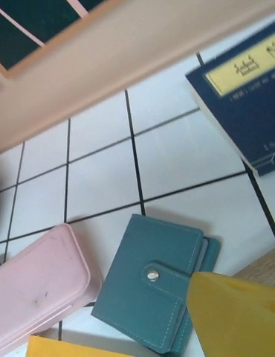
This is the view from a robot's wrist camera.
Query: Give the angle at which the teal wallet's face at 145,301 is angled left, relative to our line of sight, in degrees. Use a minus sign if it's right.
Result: 20
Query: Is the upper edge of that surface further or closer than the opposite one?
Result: further
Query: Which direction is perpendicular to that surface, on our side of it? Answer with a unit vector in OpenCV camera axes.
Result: (-0.37, -0.51, -0.78)
